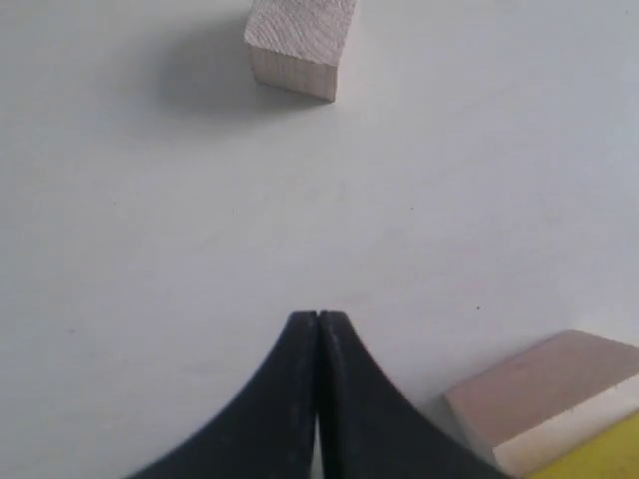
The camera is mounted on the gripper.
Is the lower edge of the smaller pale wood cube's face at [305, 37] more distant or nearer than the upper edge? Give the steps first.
Normal (right, down, forward): [0.00, -0.07, -1.00]
Result: nearer

